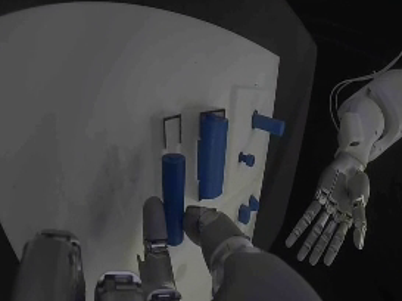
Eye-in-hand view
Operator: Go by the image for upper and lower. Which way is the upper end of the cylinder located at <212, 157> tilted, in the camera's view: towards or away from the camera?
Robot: Towards
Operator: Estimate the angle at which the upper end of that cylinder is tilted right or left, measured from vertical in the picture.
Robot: 3° right
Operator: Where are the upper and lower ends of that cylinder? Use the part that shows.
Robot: <214, 113> and <209, 200>
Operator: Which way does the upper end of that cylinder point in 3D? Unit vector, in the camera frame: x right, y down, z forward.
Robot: [0.03, -0.95, -0.32]
